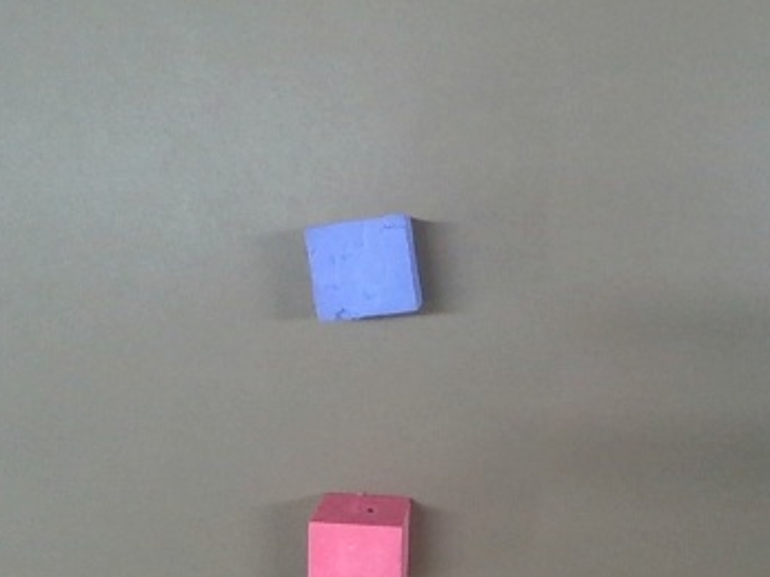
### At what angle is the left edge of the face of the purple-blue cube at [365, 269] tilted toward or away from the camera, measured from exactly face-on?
away by 7°

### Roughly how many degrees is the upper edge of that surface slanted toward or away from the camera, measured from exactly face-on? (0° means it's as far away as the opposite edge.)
toward by 4°

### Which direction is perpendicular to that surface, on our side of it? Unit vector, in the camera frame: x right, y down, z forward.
(-0.10, 0.09, -0.99)

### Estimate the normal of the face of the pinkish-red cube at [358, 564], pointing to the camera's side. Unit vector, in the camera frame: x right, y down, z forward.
(-0.12, 0.08, -0.99)

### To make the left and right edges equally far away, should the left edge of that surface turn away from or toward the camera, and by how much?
turn it toward the camera by 9°

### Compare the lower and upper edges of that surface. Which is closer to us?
upper

